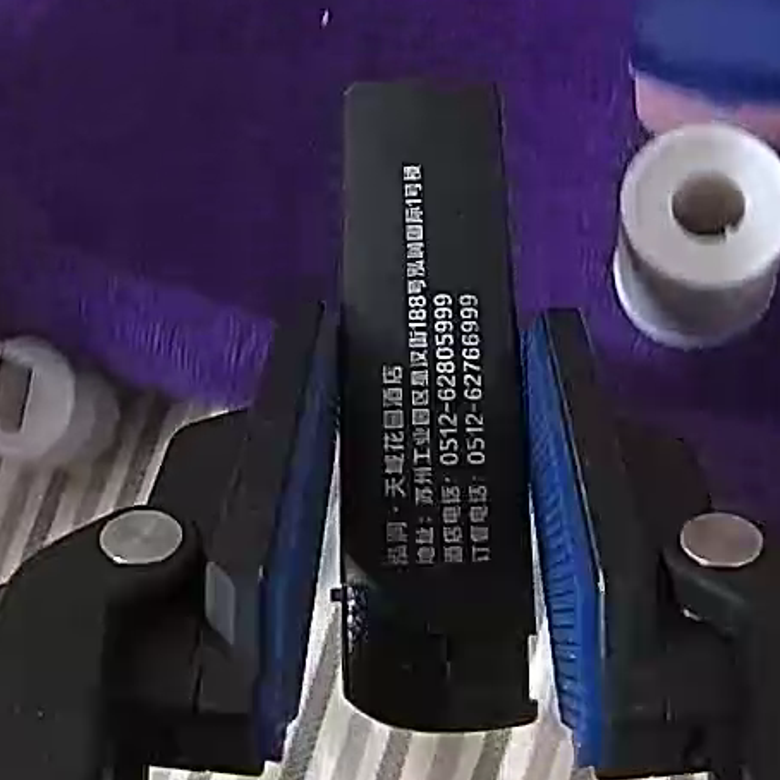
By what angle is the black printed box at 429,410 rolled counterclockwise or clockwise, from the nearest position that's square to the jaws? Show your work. Ends: upper 424,83; lower 434,733
Axis, lower to upper (right, down, forward): x=0.00, y=-0.98, z=0.20
Fingers: x=0.03, y=-0.54, z=0.84
Result: 1° counterclockwise
